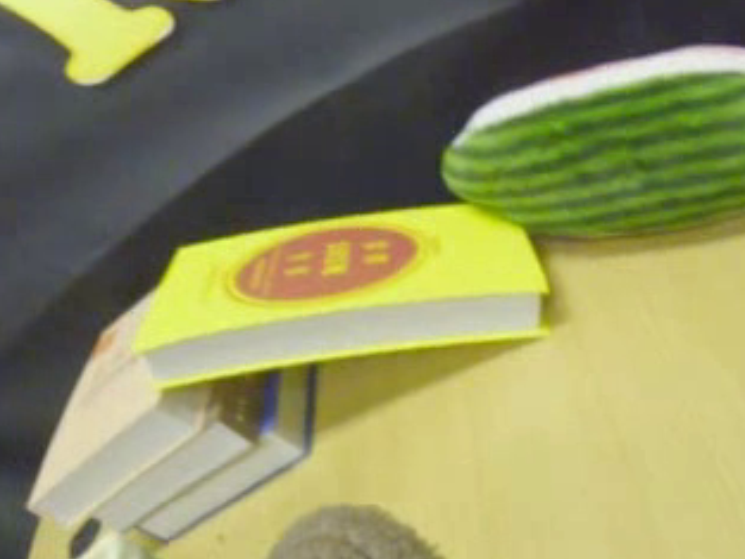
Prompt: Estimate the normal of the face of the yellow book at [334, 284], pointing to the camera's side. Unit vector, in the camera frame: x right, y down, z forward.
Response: x=-0.16, y=-0.88, z=-0.45

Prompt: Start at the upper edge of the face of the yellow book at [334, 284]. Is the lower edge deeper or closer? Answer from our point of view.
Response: closer

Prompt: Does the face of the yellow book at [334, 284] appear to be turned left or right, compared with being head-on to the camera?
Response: left

